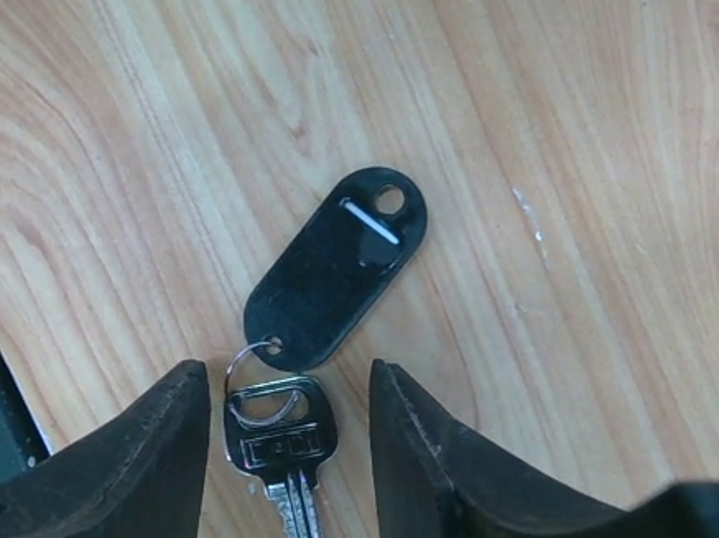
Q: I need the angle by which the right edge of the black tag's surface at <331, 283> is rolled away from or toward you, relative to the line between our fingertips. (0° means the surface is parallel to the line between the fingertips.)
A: 2° toward me
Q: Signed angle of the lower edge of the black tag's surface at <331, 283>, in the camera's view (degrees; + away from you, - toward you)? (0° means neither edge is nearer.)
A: 2
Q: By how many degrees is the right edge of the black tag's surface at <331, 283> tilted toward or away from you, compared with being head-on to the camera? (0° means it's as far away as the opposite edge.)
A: 1° away from me
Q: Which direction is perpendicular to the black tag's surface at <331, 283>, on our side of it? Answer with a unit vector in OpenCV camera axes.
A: (0.05, 0.02, -1.00)
